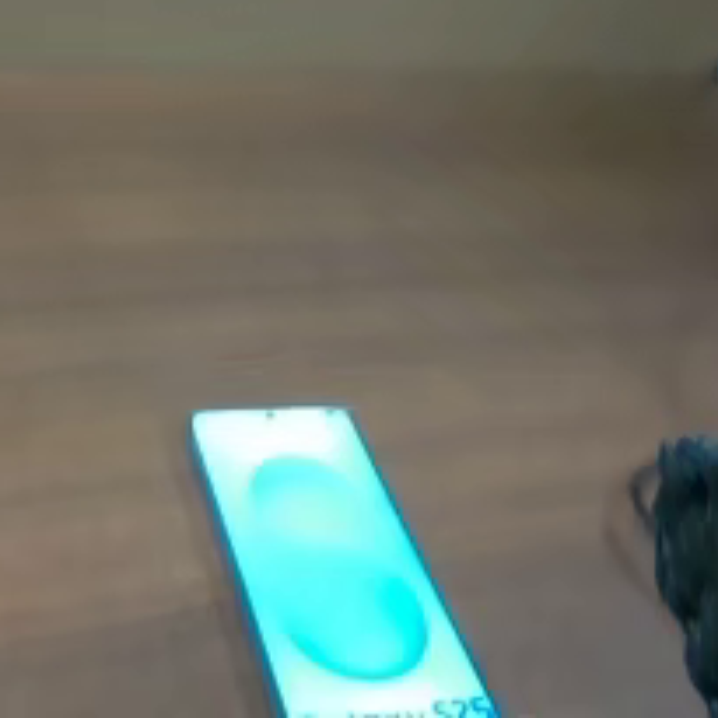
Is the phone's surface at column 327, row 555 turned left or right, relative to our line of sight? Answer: Right.
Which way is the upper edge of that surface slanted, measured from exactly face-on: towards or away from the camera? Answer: Away from the camera.
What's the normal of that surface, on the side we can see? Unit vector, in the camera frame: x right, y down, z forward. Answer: (0.24, -0.76, -0.60)
